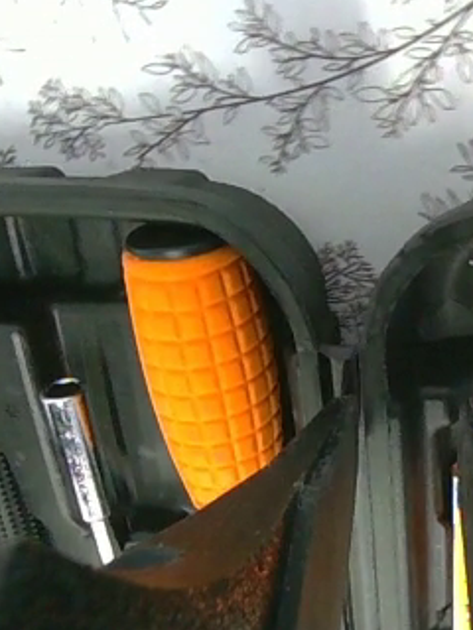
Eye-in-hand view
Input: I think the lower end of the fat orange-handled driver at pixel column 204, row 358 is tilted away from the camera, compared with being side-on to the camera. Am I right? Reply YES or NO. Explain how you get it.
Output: Ends: lower column 239, row 495; upper column 169, row 219
Axis, upper to lower (right, down, forward): x=0.20, y=0.91, z=0.35
Result: YES
